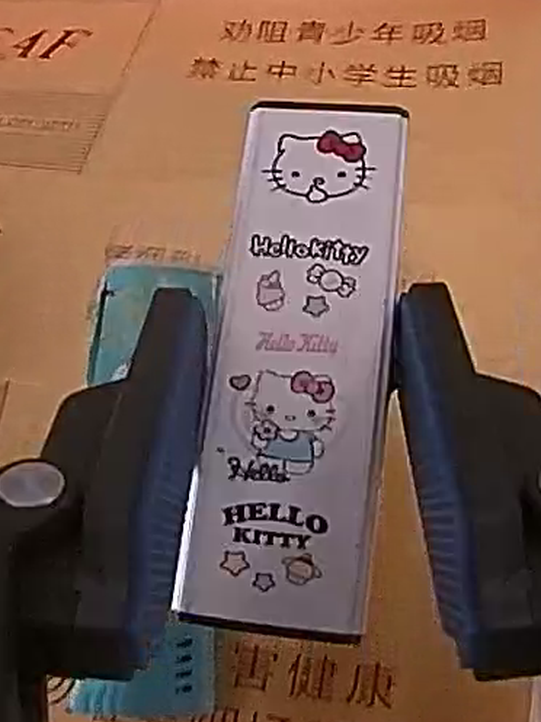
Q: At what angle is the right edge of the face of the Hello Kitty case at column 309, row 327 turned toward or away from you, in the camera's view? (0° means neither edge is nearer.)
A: 4 deg toward me.
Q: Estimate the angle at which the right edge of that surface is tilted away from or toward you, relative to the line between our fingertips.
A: 4 deg toward me.
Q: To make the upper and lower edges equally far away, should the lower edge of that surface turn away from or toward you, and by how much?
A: Turn it 18 deg away from me.
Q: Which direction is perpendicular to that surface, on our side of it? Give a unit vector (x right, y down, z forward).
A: [-0.11, -0.27, -0.96]
